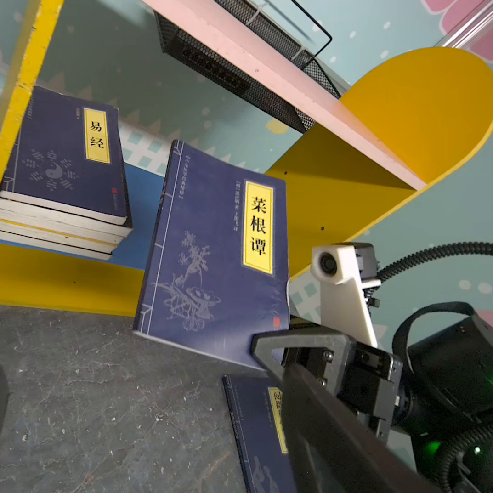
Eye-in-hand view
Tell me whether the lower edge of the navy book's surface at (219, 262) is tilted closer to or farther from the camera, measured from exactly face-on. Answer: Closer.
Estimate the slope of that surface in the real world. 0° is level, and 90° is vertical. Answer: 22 degrees.
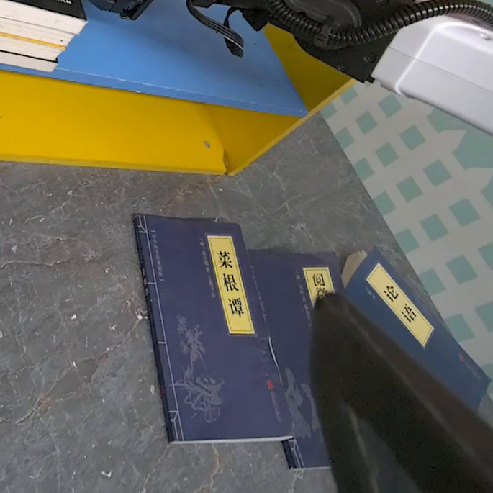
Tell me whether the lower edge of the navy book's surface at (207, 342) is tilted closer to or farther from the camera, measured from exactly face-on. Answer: Closer.
